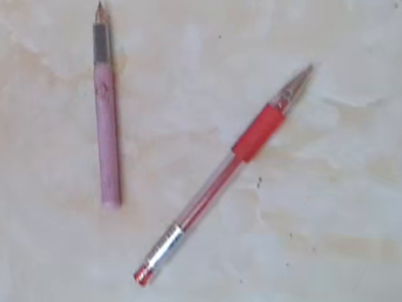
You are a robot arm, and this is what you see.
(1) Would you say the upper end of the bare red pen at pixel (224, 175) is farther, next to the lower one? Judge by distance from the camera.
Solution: no
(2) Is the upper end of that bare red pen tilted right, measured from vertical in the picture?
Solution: yes
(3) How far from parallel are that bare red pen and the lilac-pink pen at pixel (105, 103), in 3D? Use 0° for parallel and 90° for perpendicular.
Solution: 51 degrees
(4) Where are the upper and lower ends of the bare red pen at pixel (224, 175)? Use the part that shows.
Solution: (313, 65) and (137, 282)
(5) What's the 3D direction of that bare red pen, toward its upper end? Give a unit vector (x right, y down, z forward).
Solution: [0.62, -0.75, -0.21]
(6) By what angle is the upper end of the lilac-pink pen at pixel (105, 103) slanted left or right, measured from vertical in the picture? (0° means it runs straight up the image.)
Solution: left by 3 degrees
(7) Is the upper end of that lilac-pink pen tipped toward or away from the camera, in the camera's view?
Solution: away
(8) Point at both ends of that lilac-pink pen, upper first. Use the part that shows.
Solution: (99, 3) and (111, 207)
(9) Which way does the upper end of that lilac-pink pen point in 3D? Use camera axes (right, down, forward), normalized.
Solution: [-0.09, -0.97, 0.22]
